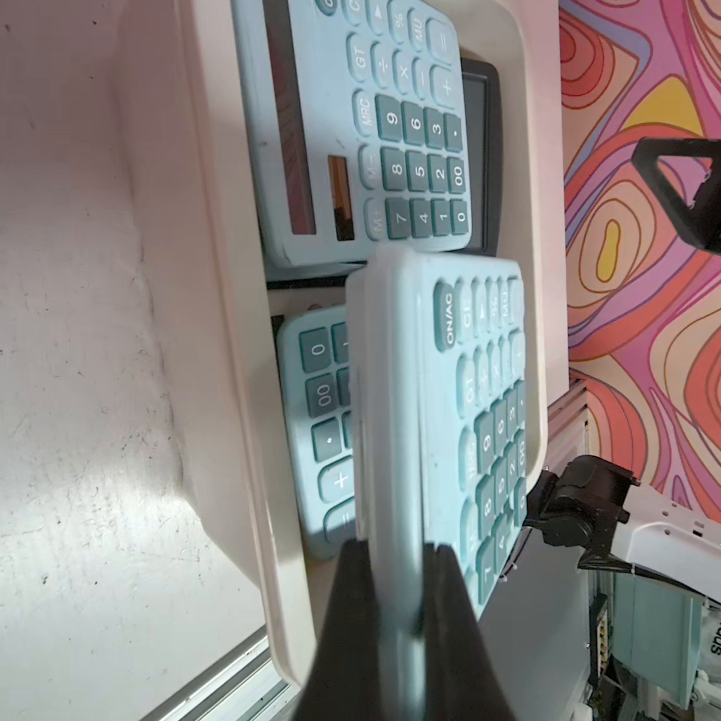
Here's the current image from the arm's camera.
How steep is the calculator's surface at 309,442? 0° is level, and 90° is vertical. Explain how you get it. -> Normal (right, down, forward): [0.47, 0.17, -0.87]
Up: [0.67, 0.10, -0.74]
Result: 15°
